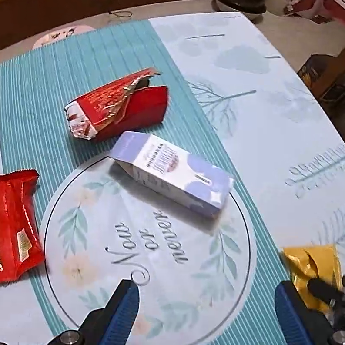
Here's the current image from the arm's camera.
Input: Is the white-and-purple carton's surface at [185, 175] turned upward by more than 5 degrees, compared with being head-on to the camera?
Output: Yes.
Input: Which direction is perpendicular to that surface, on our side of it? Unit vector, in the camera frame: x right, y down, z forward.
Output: x=0.09, y=-0.41, z=-0.91
